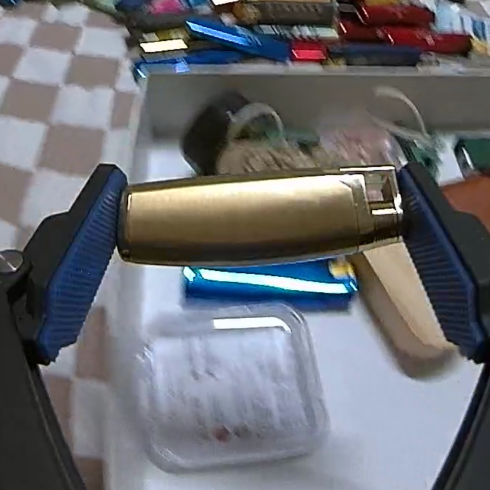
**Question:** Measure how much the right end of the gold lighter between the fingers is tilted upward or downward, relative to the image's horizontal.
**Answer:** Up by 4°

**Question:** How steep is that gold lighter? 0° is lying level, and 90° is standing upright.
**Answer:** 8°

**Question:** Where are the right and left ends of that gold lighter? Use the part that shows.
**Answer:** [401, 206] and [117, 224]

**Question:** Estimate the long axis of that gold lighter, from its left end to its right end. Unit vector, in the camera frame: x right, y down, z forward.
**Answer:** [1.00, -0.06, -0.02]

